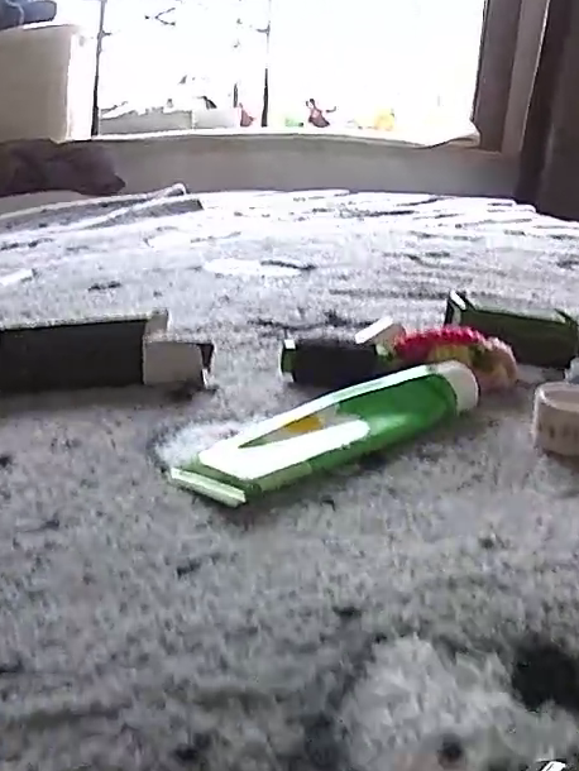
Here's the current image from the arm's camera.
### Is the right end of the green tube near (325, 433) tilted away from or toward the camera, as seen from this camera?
away

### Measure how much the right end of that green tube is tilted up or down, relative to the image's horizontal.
up by 22°

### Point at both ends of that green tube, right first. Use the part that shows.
(475, 377) and (178, 497)

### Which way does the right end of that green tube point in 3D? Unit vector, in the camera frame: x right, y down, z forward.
(0.73, -0.25, 0.64)

